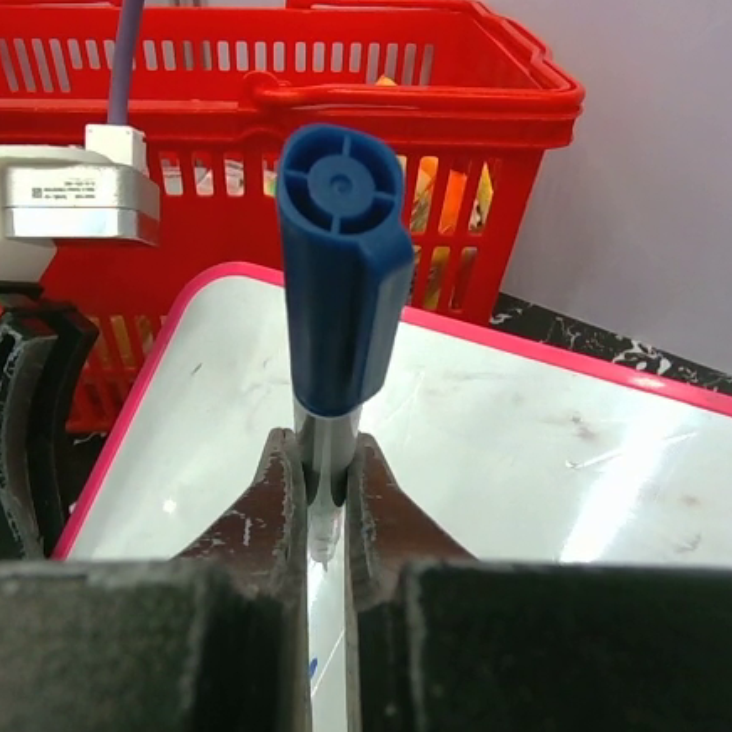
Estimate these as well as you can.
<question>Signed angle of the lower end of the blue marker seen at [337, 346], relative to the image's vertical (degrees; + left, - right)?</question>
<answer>5</answer>
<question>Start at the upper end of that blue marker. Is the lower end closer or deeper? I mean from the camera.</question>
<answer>deeper</answer>
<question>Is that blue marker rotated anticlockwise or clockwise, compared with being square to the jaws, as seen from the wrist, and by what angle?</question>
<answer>clockwise by 3°</answer>
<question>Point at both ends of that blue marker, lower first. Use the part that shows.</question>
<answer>[320, 563] and [355, 126]</answer>
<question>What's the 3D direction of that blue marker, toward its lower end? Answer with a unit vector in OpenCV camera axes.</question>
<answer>(-0.08, 0.47, 0.88)</answer>
